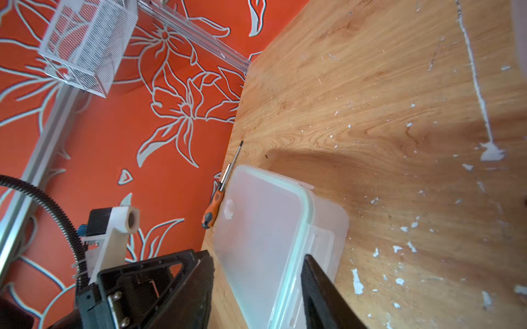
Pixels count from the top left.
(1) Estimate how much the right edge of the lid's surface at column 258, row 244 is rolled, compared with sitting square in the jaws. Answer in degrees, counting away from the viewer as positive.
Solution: -57
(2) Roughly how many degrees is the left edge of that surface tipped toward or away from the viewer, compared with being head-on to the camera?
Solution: 57° away from the viewer.
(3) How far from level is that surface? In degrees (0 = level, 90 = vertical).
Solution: 1°.
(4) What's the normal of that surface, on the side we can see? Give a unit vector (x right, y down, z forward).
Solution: x=-0.82, y=-0.30, z=-0.49
